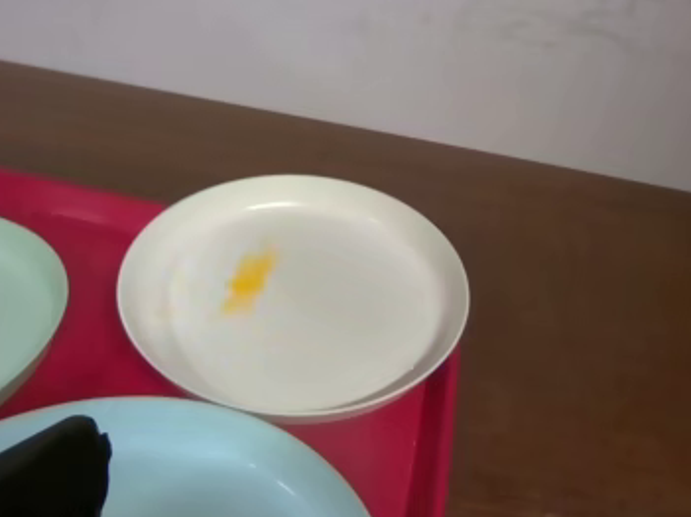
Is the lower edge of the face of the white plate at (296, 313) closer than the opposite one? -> yes
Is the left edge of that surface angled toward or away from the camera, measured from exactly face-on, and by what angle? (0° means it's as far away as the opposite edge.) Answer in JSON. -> {"direction": "toward", "degrees": 5}
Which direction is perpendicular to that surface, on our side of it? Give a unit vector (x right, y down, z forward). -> (0.11, -0.74, -0.67)
